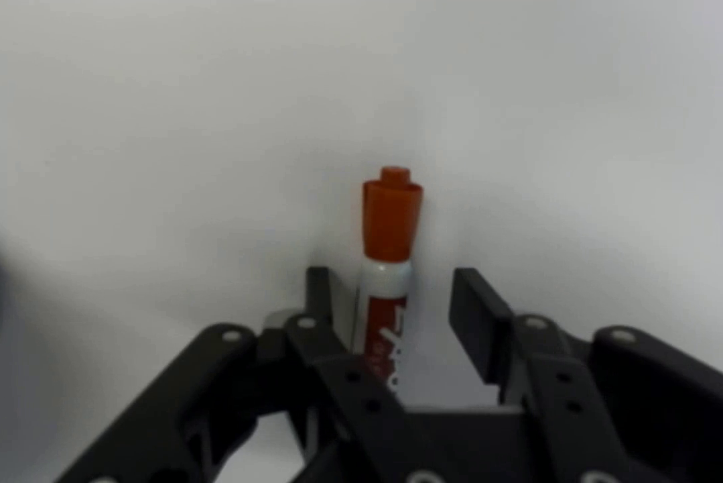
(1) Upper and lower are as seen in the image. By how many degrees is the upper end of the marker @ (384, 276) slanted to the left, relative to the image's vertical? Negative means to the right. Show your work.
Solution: Ends: upper (394, 167); lower (374, 388)
Result: -5
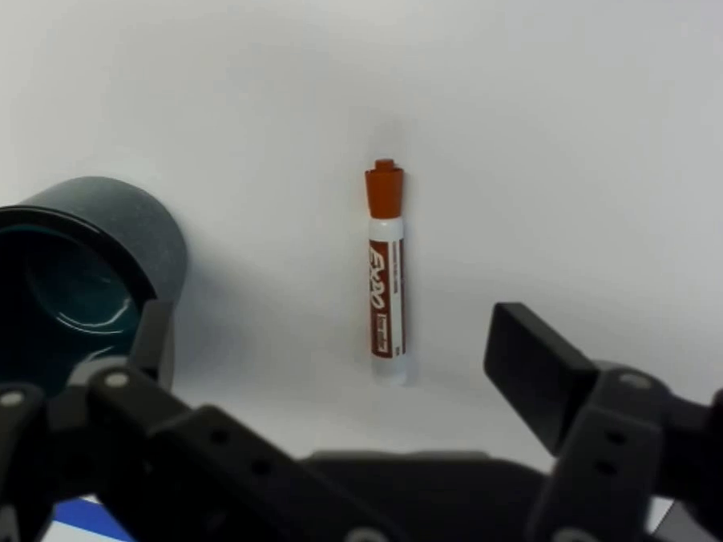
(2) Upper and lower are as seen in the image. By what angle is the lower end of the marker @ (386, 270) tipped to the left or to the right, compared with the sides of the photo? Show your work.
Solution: Ends: lower (388, 383); upper (384, 159)
Result: right by 1 deg
